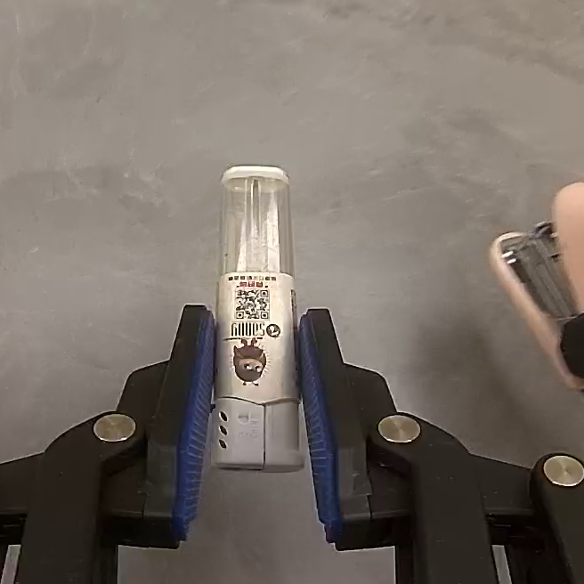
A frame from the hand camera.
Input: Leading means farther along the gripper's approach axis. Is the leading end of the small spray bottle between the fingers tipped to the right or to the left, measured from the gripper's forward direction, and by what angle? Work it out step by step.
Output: Ends: upper (254, 165); lower (259, 472)
Axis, lower to upper (right, down, forward): x=-0.05, y=-0.87, z=0.49
Fingers: x=-0.08, y=-0.45, z=0.89
Result: left by 1 degree
